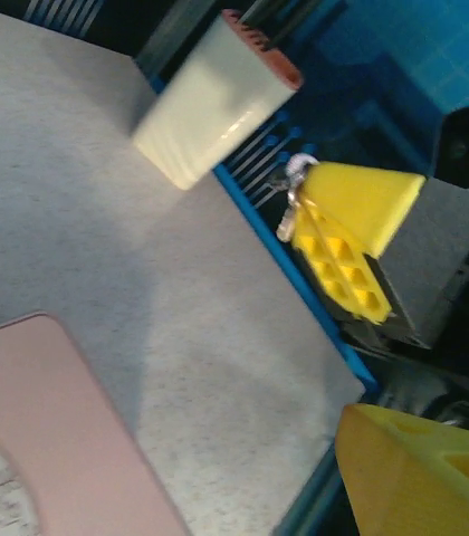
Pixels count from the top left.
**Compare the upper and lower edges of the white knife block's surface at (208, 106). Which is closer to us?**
upper

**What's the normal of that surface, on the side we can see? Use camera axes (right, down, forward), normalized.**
(-0.24, 0.51, -0.83)

